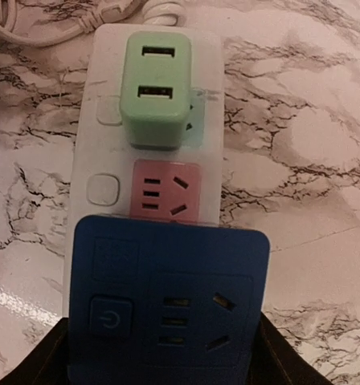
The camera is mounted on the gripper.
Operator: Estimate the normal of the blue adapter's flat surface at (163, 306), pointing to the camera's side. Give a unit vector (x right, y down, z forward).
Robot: x=0.12, y=-0.07, z=-0.99
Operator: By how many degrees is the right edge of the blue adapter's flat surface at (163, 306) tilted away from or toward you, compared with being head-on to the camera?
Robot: 4 degrees away from me.
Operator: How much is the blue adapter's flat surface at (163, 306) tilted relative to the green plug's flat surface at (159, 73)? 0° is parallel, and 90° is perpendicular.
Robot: 2 degrees.
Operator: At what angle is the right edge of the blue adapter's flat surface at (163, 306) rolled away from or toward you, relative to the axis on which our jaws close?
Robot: 1 degree away from me.
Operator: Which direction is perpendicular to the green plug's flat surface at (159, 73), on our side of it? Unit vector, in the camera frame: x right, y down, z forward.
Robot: x=0.09, y=-0.09, z=-0.99
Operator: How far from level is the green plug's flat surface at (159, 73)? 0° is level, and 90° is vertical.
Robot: 1 degree.
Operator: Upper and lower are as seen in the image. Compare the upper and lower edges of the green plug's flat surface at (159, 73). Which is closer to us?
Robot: The lower edge.
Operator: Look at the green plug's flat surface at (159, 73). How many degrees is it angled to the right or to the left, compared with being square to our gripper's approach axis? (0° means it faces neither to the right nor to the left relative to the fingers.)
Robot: 1 degree to the left.
